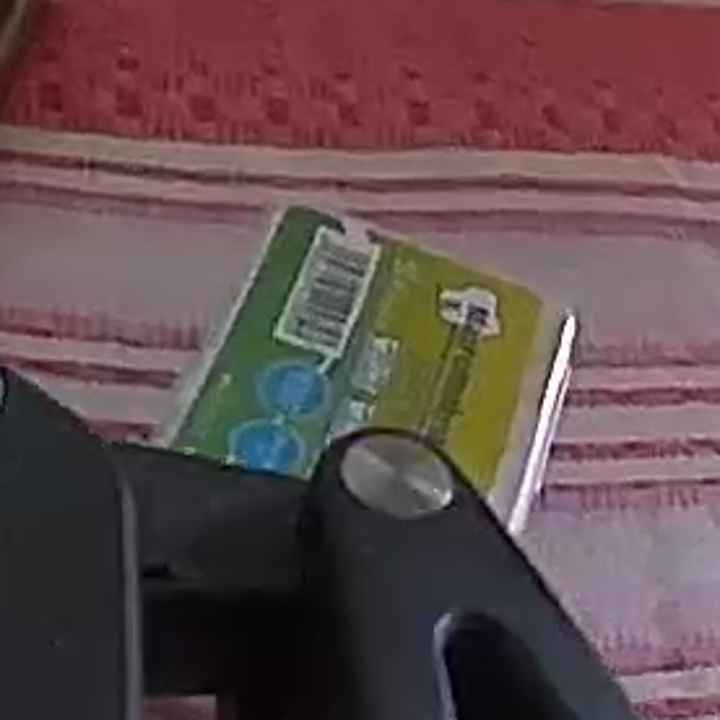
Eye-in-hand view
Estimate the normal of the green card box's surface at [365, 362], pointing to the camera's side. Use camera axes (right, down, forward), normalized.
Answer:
(0.31, -0.65, -0.70)
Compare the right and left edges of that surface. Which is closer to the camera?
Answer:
The left edge
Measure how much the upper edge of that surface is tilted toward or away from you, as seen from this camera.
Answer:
Away from me by 43 degrees
